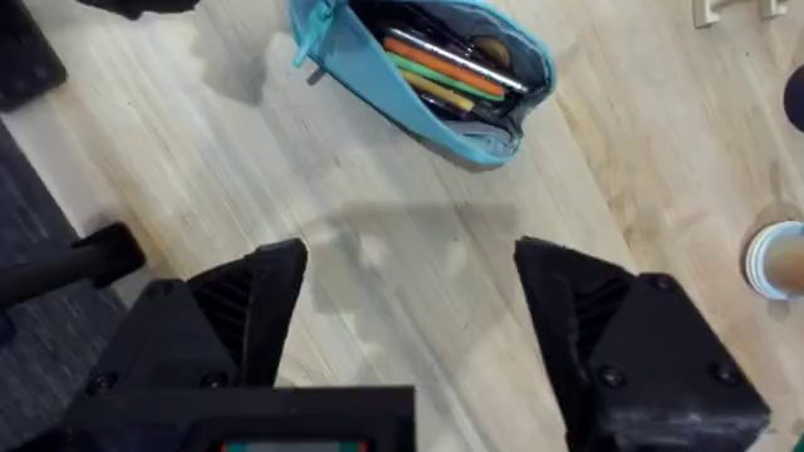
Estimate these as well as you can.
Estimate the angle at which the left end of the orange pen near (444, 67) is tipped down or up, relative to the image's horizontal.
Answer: 23° up
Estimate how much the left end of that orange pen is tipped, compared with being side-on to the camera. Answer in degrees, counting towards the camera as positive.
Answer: 7
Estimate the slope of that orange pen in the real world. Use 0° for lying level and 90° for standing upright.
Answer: 3°
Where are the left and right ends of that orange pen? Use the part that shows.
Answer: (383, 41) and (505, 93)
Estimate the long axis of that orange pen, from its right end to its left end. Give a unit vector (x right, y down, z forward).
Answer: (-0.93, -0.34, -0.15)
